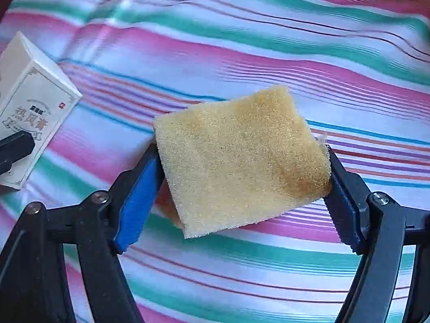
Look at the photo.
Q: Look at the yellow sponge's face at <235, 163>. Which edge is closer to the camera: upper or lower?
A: the lower edge
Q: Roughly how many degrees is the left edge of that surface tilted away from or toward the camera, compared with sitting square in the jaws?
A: 0°
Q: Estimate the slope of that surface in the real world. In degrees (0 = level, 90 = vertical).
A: 2°
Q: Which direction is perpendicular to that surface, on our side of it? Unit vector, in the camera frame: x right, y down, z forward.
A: (-0.09, -0.16, -0.98)
